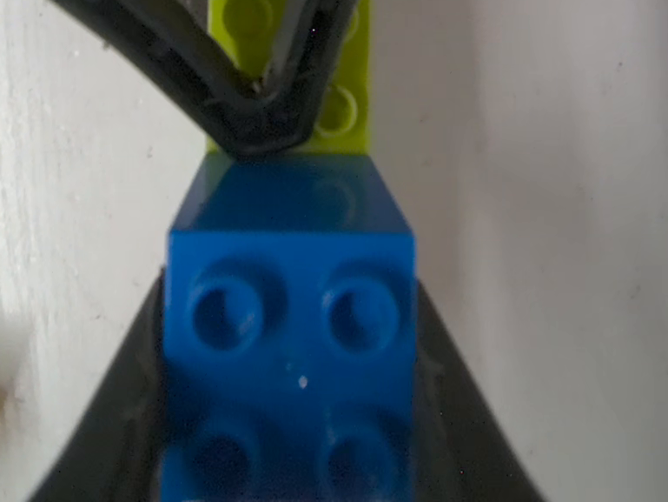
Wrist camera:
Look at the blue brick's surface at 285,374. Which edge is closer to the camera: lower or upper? The upper edge
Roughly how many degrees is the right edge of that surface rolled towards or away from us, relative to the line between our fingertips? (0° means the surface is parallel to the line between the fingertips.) 0 degrees
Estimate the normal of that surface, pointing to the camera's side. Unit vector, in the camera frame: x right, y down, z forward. [0.08, 0.25, -0.97]
